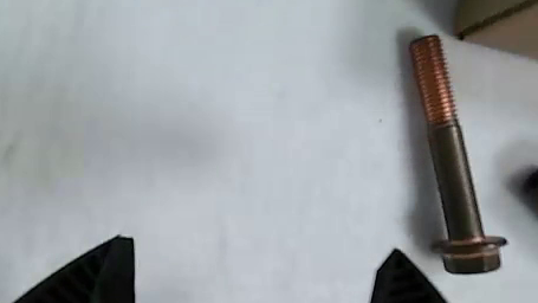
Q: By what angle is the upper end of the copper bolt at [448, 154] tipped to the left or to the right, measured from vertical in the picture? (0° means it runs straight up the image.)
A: To the left by 12 deg
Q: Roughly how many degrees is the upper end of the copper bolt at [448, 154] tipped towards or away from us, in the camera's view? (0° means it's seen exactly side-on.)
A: Away from us by 2 deg
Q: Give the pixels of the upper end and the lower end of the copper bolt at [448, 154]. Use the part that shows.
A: [422, 37] and [474, 273]
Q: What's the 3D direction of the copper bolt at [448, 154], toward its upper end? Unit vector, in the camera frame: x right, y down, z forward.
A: (-0.19, -0.98, 0.10)
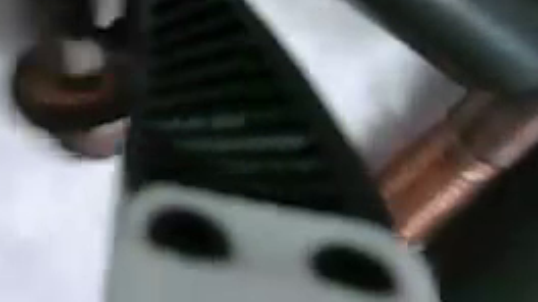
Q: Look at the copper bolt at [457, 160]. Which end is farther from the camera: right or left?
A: The left end
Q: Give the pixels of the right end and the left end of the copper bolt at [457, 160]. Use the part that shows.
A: [531, 97] and [385, 220]
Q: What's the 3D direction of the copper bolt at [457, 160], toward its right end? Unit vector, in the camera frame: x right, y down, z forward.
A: (0.62, -0.60, -0.50)
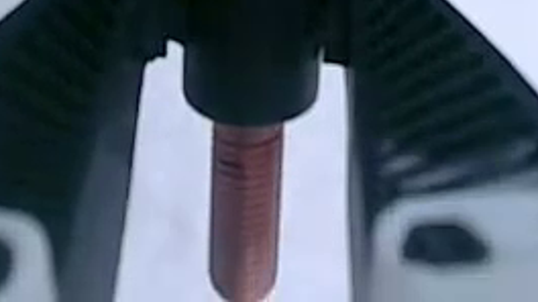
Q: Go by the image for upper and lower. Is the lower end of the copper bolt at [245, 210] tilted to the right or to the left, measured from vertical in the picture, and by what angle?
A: 0 deg
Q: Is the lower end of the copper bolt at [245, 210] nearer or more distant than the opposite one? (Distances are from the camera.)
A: More distant
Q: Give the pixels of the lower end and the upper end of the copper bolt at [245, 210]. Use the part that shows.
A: [245, 301] and [244, 125]
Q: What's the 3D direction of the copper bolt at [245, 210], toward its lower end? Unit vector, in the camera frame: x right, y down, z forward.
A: (0.00, 0.77, 0.64)
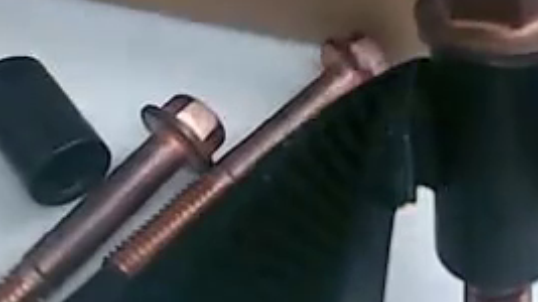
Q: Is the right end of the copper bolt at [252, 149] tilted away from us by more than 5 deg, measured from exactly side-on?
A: Yes
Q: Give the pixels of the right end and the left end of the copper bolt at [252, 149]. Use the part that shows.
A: [373, 42] and [114, 272]
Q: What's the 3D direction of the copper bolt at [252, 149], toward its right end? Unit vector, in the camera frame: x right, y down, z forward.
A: (0.71, -0.65, 0.29)
